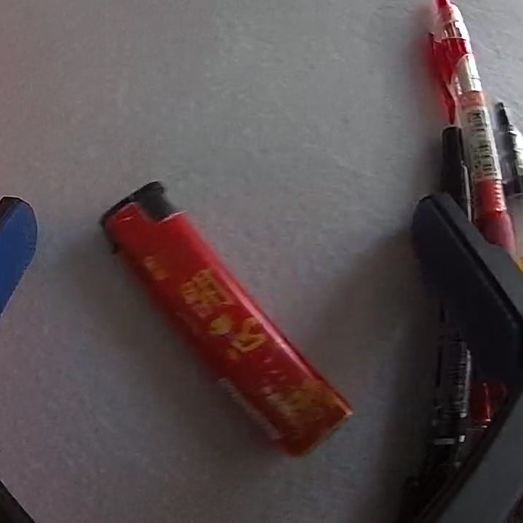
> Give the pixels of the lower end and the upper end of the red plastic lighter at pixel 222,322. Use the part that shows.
326,438 and 128,196
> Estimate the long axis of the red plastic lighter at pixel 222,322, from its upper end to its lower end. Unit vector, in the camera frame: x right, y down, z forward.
x=0.63, y=0.77, z=-0.11
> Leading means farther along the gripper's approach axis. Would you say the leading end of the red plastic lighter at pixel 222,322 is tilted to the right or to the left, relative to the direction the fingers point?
to the left
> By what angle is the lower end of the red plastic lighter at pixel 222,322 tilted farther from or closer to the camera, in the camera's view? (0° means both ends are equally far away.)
closer to the camera by 3 degrees
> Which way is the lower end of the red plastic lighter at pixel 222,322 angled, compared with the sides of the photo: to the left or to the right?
to the right
